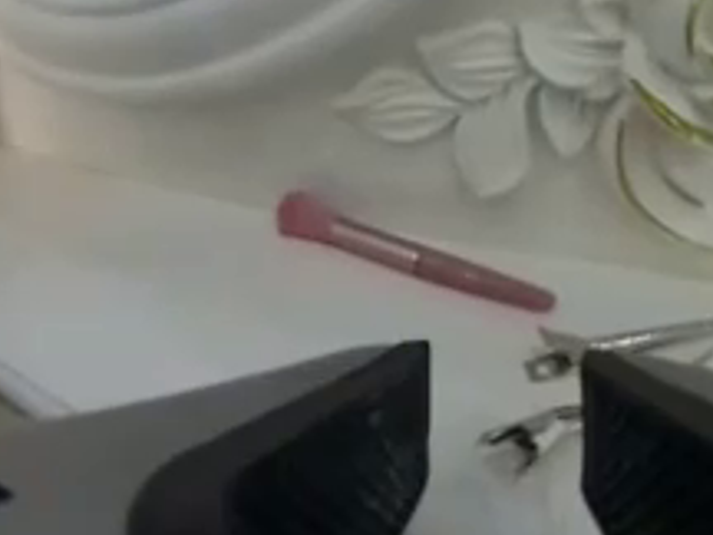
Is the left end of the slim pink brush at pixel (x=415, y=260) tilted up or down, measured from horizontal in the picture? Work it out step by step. Ends: left (x=276, y=207); right (x=553, y=306)
Result: up
